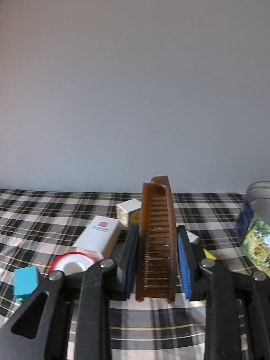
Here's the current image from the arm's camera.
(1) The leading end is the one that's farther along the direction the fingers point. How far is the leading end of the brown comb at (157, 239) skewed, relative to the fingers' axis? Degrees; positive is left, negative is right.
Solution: -1
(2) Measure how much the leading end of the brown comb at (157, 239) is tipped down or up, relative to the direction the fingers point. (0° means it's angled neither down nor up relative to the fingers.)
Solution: 34° up
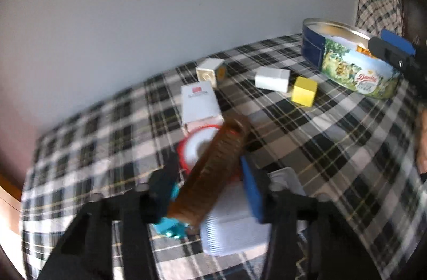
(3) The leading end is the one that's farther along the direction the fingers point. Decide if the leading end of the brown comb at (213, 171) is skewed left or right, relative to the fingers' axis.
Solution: right
